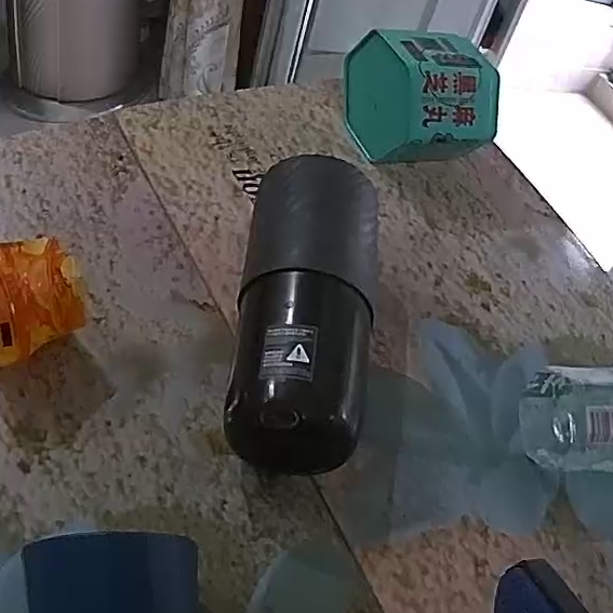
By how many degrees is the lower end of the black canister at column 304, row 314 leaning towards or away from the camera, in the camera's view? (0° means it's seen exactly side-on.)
Towards the camera by 36 deg
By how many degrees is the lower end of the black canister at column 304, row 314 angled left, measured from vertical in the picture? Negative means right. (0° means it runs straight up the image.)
7
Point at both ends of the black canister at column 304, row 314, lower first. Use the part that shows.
column 283, row 474 and column 322, row 154
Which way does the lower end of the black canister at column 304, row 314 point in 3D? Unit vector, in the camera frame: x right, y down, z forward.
x=-0.10, y=0.82, z=-0.56
